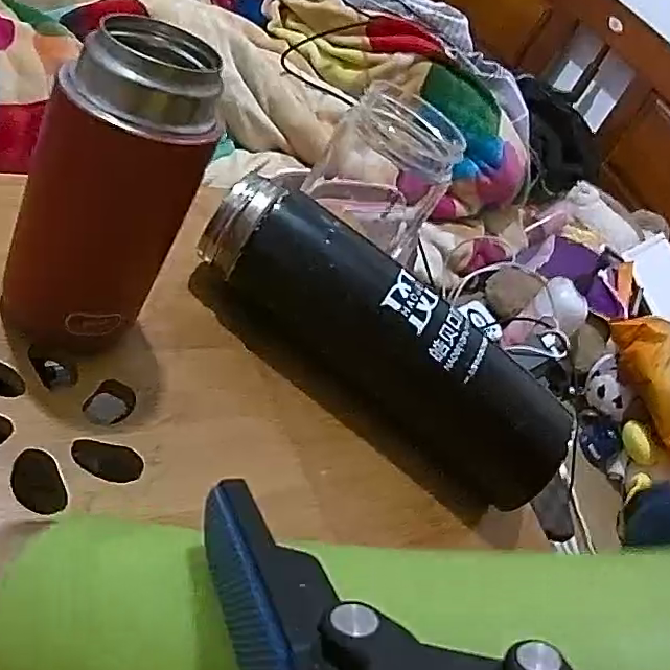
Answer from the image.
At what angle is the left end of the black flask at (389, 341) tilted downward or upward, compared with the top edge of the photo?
40 degrees upward

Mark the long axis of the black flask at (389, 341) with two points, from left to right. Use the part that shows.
(217, 209) and (549, 484)

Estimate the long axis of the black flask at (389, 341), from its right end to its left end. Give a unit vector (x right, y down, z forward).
x=-0.79, y=-0.61, z=-0.06

